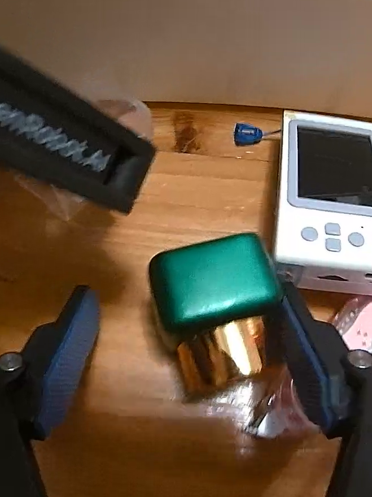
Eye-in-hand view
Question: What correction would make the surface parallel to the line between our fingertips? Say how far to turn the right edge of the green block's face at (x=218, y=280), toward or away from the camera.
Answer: 0°

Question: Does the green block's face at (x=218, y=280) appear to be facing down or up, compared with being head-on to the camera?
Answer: up

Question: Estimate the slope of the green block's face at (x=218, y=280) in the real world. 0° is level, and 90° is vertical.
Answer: 1°

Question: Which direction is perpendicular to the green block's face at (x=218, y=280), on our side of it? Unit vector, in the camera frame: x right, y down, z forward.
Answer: (0.00, -0.45, -0.89)

